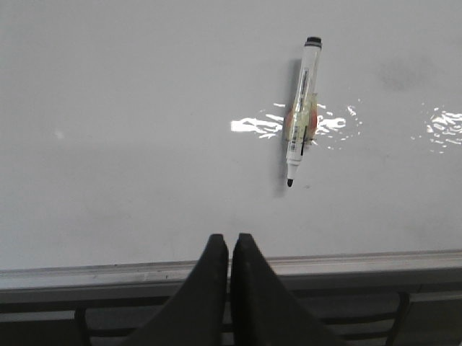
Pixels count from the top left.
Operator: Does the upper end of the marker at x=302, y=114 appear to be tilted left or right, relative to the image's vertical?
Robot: right
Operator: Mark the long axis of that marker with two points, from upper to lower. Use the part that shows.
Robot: x=314, y=37 and x=291, y=186
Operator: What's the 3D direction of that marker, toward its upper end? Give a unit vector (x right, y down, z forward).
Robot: [0.13, -0.98, -0.14]
